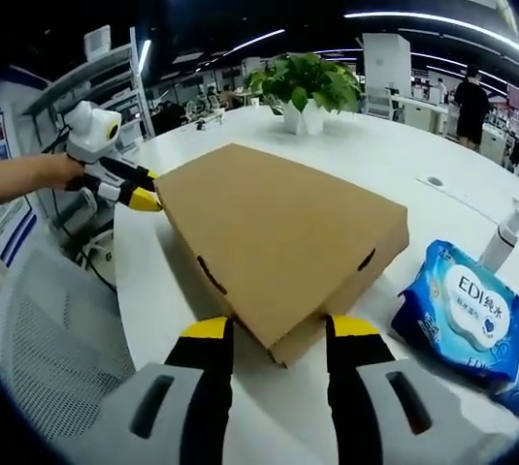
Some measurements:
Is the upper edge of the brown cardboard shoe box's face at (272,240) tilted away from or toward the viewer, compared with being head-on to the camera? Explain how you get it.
Normal (right, down, forward): [-0.19, -0.73, -0.66]
Result: Away from the viewer
